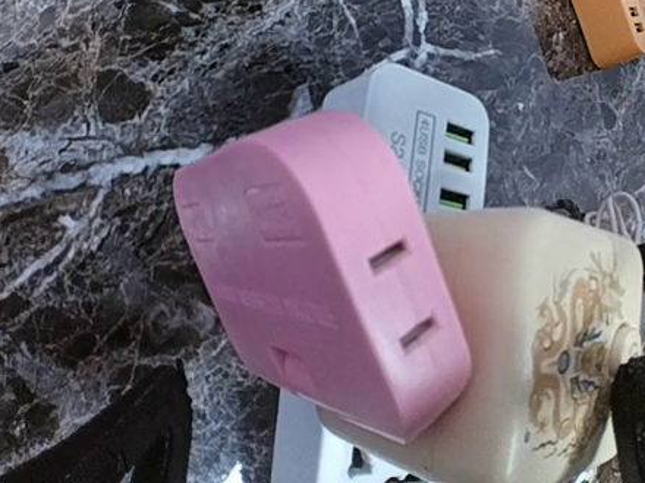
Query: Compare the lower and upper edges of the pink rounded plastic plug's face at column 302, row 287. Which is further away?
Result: lower
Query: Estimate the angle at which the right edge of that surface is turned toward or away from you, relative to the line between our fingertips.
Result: 42° toward
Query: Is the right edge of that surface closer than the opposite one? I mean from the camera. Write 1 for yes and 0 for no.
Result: 1
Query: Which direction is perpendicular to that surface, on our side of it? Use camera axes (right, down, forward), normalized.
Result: x=-0.76, y=0.40, z=-0.52
